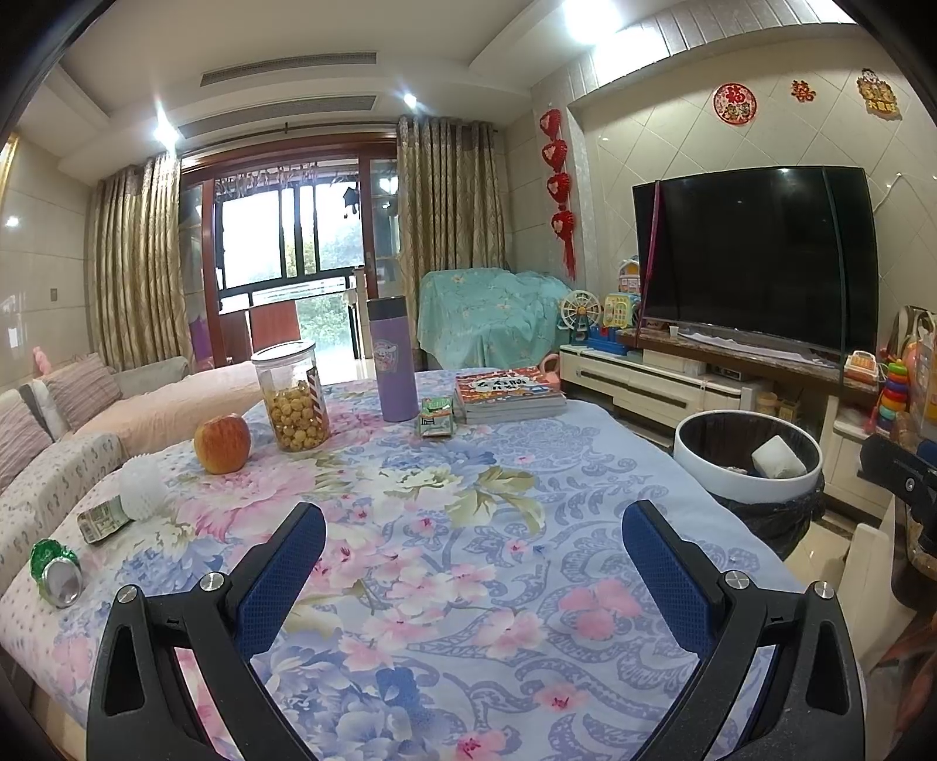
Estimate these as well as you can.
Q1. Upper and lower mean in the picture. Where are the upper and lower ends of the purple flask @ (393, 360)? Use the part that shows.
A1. (385, 297) and (402, 422)

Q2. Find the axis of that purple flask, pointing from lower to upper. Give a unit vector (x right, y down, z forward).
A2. (-0.08, -0.96, -0.26)

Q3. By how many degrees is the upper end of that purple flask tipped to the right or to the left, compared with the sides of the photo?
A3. To the left by 8°.

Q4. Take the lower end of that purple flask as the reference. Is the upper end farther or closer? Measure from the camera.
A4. Closer.

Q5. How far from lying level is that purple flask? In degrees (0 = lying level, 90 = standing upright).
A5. 89°.

